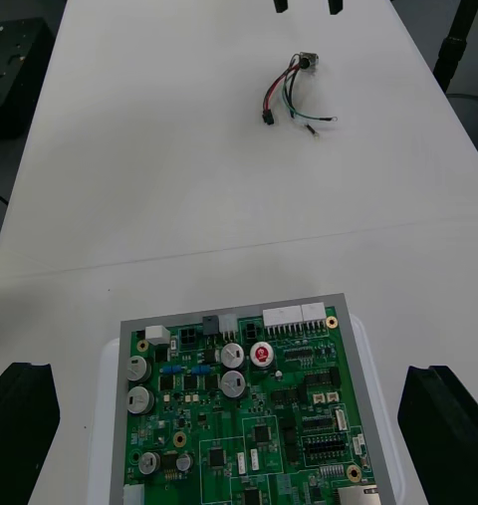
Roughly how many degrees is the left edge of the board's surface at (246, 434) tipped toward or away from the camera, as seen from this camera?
away by 6°
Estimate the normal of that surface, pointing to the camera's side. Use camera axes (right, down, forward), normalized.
x=-0.11, y=-0.37, z=-0.92
